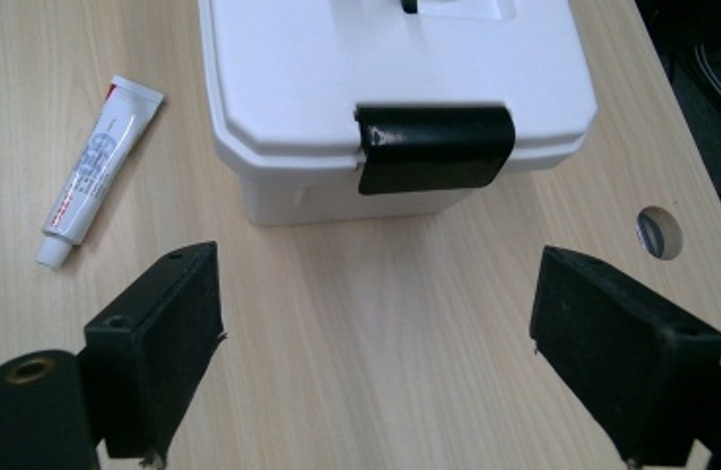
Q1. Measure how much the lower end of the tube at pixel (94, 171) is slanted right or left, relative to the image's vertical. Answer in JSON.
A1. {"direction": "left", "degrees": 29}

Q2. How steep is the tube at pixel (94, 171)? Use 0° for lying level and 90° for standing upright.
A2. 4°.

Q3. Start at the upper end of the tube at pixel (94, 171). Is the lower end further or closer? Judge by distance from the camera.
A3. Closer.

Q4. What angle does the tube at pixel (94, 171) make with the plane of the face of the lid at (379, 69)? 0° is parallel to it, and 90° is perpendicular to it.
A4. 5°.

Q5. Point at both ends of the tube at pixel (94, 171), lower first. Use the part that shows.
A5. (42, 264) and (144, 83)

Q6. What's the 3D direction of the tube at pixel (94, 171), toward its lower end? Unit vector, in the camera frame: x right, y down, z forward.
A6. x=-0.24, y=0.89, z=-0.39

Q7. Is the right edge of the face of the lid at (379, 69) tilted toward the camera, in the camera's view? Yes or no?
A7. No.

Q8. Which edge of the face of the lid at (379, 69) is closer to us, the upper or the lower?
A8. Lower.

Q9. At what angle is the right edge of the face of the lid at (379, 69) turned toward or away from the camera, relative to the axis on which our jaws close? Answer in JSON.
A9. {"direction": "away", "degrees": 12}

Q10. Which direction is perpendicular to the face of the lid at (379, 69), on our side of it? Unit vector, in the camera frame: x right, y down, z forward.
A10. x=0.28, y=-0.23, z=-0.93

